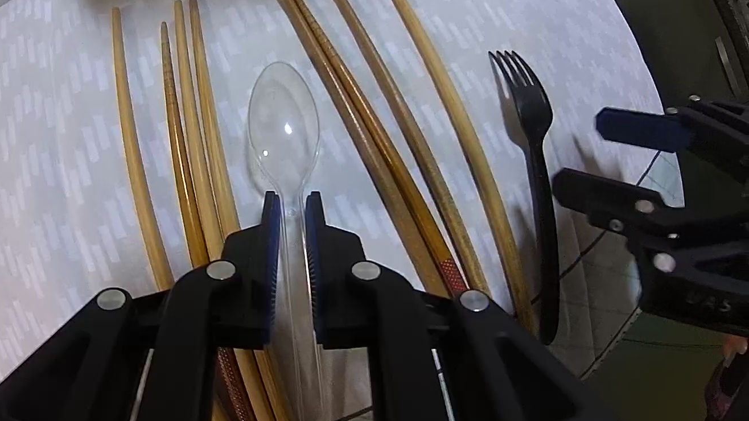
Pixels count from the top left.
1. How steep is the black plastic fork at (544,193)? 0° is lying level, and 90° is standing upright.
3 degrees
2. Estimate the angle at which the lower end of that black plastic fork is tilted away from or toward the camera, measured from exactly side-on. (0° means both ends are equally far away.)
6 degrees away
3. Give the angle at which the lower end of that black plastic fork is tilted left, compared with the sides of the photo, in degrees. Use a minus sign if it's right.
-6
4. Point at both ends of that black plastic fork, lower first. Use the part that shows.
(544,344) and (513,45)
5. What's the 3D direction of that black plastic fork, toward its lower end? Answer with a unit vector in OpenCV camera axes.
x=0.12, y=0.99, z=0.05
